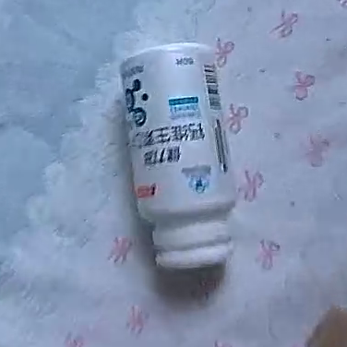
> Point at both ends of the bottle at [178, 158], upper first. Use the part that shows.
[162, 45] and [194, 271]
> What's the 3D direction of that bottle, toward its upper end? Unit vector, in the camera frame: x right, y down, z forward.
(-0.14, -0.99, -0.02)
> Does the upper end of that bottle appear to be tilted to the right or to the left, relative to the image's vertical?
left
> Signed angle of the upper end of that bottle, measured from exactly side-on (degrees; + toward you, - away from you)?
0
